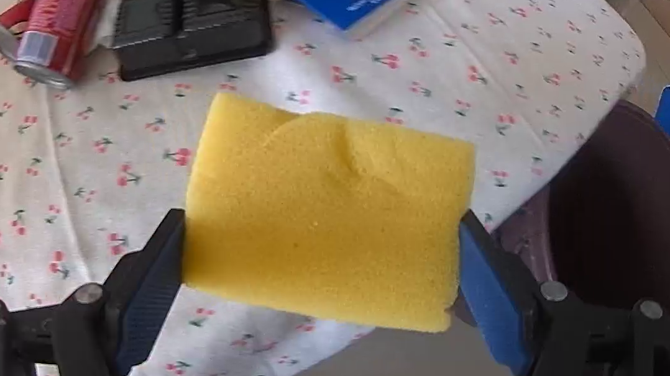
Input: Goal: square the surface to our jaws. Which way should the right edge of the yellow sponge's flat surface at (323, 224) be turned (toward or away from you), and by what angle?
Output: Turn it 1 degree toward me.
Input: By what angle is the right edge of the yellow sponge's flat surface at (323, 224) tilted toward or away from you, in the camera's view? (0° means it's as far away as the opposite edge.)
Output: 3 degrees away.
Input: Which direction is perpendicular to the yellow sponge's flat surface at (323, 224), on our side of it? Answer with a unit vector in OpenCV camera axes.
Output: [0.08, -0.06, -1.00]
